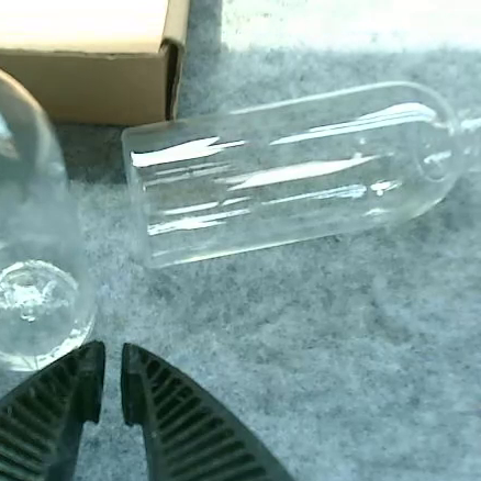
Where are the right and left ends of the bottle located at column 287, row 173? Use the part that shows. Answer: column 480, row 129 and column 131, row 209
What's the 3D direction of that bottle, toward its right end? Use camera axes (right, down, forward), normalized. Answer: (0.95, -0.22, 0.22)
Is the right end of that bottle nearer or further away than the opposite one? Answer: Further away.
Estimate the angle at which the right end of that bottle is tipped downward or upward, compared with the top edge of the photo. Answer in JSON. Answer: {"direction": "up", "degrees": 13}
